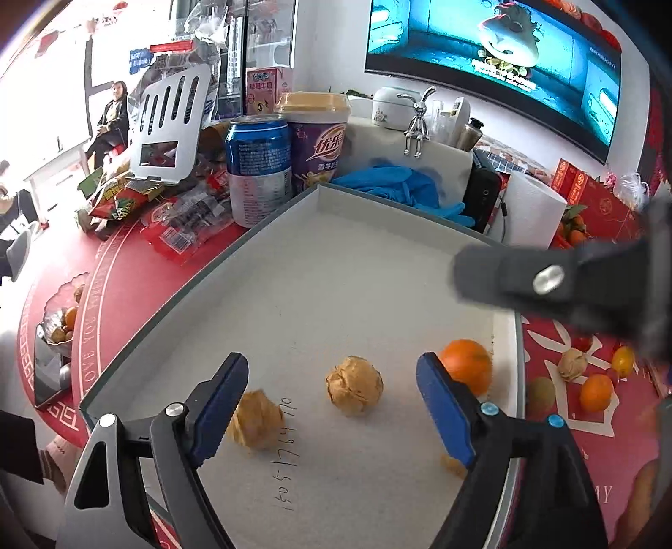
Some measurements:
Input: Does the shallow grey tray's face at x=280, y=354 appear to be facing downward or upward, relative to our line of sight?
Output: up
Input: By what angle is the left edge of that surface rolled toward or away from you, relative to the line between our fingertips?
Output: 4° toward
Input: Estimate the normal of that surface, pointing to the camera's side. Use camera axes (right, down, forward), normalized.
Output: x=0.09, y=-0.74, z=-0.66
